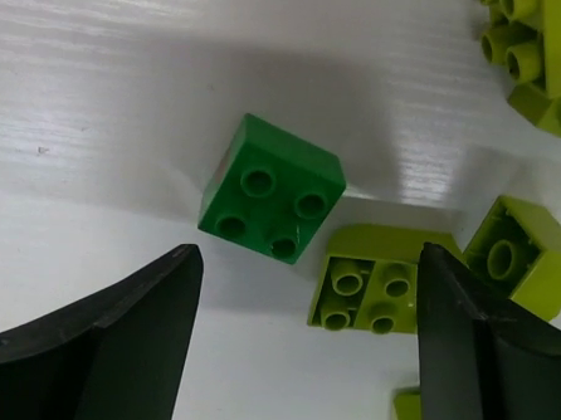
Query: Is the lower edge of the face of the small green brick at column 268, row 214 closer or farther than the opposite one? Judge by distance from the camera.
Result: Farther.
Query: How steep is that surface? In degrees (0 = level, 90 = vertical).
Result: 0°.
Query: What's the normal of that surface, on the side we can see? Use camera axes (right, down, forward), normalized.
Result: x=0.04, y=0.55, z=-0.84
